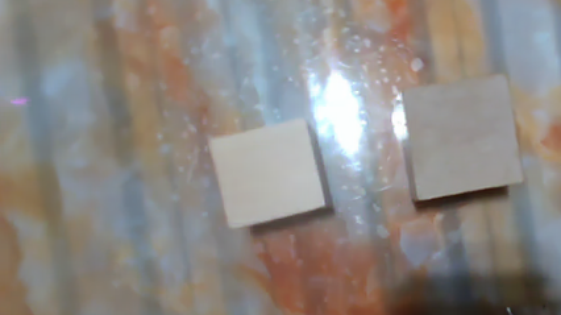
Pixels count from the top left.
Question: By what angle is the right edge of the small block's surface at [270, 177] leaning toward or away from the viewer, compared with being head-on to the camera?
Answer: toward by 10 degrees

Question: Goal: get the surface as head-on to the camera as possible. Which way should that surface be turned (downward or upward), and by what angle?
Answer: turn it down by 2 degrees

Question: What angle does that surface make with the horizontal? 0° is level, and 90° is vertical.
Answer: 2 degrees

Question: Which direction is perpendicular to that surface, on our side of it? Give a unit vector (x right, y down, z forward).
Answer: x=-0.17, y=-0.07, z=-0.98

